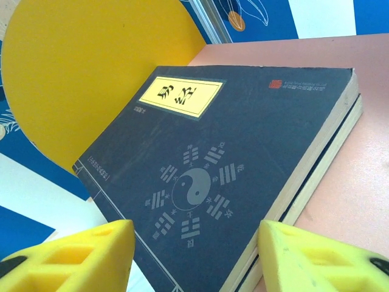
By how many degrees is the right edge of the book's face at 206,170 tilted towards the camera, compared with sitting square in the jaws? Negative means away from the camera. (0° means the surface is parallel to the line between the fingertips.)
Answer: 33
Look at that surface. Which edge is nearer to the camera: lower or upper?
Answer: Lower
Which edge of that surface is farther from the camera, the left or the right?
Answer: Left
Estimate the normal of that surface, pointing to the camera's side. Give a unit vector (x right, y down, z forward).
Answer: [-0.54, -0.55, -0.63]
